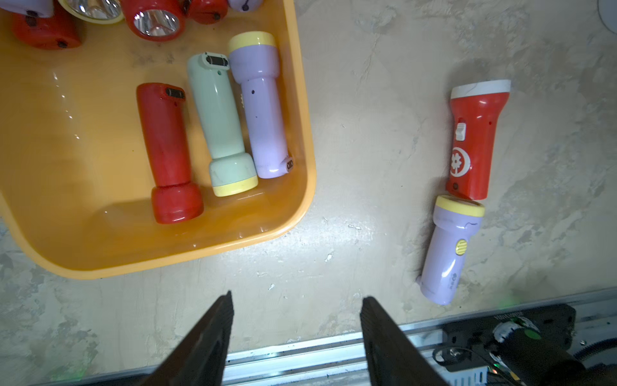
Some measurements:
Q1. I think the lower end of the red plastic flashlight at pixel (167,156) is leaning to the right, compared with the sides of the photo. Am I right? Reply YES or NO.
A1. YES

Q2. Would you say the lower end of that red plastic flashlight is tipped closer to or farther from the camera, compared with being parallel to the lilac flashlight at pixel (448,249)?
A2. closer to the camera

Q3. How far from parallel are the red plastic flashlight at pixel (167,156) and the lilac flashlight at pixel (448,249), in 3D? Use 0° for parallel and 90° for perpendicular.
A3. 12 degrees

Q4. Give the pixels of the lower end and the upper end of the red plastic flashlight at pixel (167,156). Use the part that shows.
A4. (179,221) and (155,82)

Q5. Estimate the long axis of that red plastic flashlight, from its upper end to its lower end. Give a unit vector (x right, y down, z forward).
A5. x=0.07, y=0.98, z=0.20

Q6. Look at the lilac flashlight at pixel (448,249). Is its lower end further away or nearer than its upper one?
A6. further away

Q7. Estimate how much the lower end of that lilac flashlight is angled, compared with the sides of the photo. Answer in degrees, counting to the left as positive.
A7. 16

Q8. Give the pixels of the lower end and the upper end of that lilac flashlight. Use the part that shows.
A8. (433,302) and (462,198)

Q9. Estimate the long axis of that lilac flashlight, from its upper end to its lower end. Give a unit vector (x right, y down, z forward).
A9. x=-0.14, y=0.96, z=0.23

